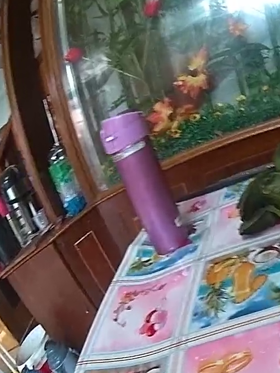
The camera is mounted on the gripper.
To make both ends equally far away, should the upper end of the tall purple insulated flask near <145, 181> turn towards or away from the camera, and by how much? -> turn it 10 deg away from the camera
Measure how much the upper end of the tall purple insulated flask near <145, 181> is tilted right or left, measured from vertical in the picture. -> 19 deg left
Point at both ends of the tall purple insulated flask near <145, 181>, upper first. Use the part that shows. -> <124, 109> and <172, 251>
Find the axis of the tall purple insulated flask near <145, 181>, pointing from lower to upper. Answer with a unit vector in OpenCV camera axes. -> [-0.40, -0.90, -0.17]
